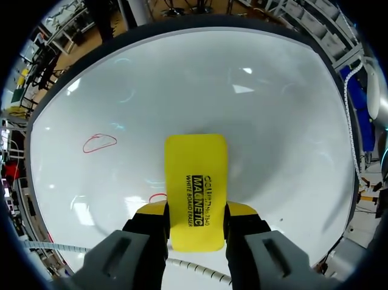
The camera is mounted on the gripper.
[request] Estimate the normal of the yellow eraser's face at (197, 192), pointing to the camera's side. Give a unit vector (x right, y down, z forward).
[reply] x=0.00, y=-0.07, z=-1.00
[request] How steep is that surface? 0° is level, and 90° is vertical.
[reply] 2°
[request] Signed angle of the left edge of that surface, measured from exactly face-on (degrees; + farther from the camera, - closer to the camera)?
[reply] -2
